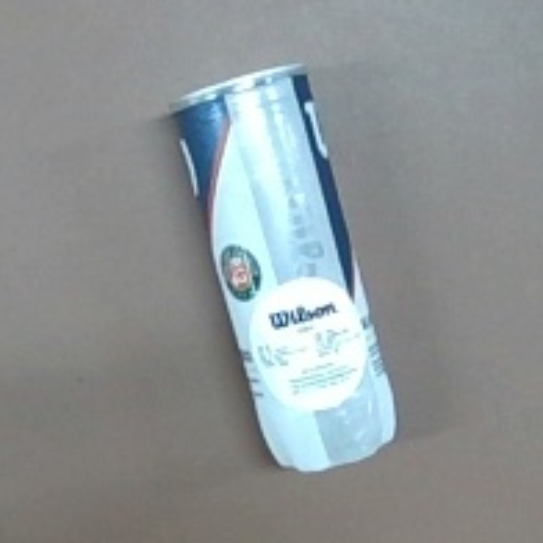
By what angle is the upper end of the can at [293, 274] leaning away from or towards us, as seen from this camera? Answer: Towards by 6°
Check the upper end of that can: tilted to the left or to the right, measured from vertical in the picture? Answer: Left
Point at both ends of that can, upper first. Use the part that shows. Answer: [237, 78] and [347, 463]
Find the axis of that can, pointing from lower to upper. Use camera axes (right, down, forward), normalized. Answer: (-0.28, -0.96, -0.09)
